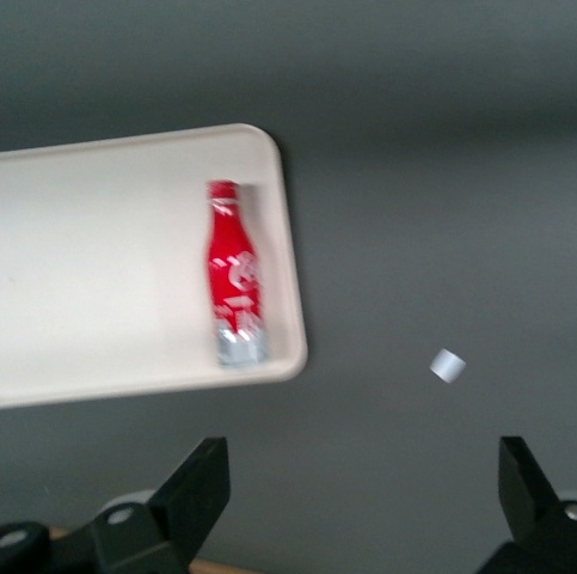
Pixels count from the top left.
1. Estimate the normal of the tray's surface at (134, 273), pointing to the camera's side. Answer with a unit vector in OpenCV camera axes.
(-0.19, 0.14, -0.97)
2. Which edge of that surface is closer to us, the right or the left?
Right
